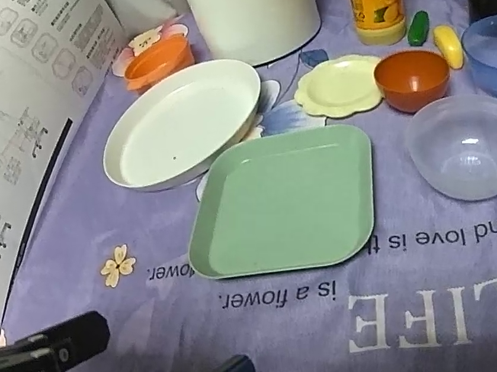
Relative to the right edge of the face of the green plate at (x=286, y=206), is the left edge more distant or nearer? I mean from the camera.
more distant
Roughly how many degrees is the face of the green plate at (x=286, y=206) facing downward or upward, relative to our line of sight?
upward by 40°
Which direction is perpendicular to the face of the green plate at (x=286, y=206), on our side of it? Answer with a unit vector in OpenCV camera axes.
[-0.38, -0.64, -0.66]
